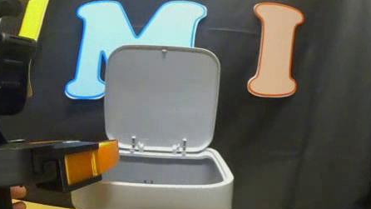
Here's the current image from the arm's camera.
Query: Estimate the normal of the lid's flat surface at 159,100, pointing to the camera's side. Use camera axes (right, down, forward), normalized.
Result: (0.04, 0.18, -0.98)
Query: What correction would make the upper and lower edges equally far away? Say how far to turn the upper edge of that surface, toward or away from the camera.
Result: Turn it away from the camera by 9 degrees
